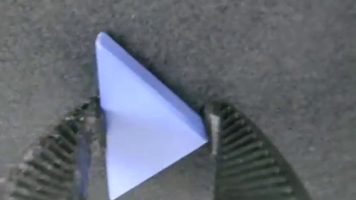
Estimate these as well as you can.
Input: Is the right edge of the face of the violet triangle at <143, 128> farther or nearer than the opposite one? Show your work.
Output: Normal (right, down, forward): (-0.10, 0.61, -0.78)
Result: Nearer
